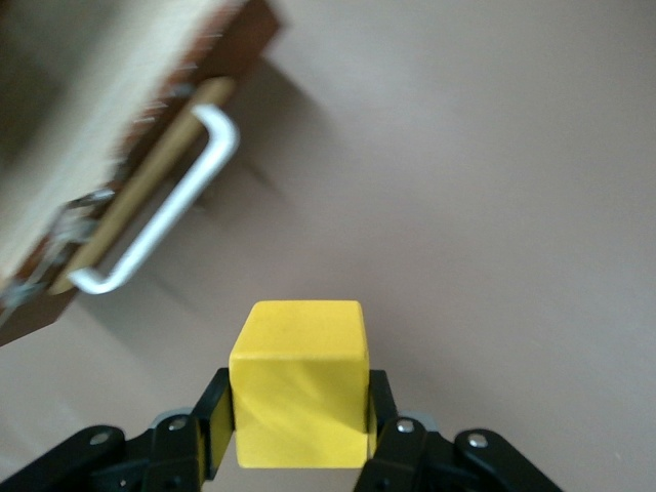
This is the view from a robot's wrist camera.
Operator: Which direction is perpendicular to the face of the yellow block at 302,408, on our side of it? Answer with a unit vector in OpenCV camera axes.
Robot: x=-0.03, y=0.22, z=-0.97
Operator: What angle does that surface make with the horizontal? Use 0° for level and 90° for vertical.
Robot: 8°.
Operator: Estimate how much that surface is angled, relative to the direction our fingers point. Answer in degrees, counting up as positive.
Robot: -6
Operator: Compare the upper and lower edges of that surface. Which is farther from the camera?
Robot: The lower edge.
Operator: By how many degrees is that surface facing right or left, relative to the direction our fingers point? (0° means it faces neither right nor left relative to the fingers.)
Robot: Left by 2°.
